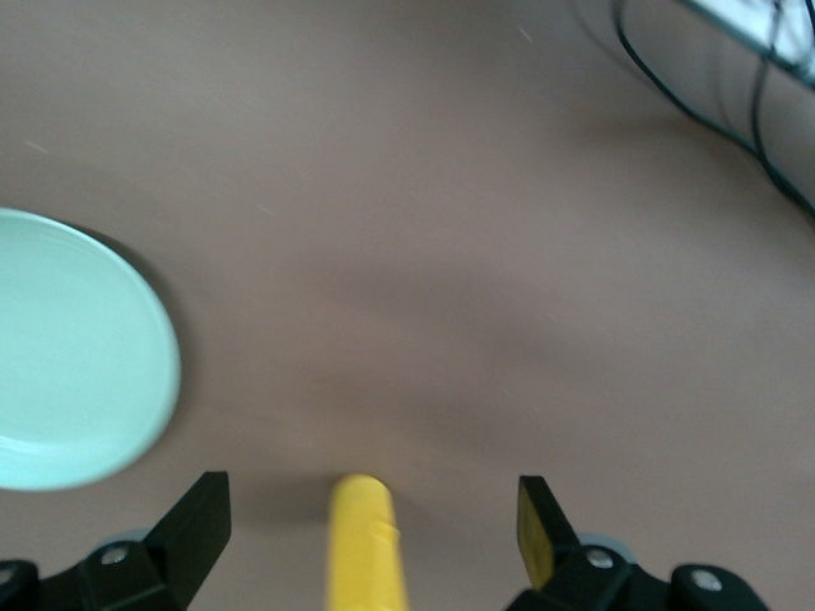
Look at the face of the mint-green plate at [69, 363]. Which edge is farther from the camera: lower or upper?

lower

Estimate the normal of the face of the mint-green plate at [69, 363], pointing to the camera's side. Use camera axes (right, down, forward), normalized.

[0.10, 0.24, -0.97]

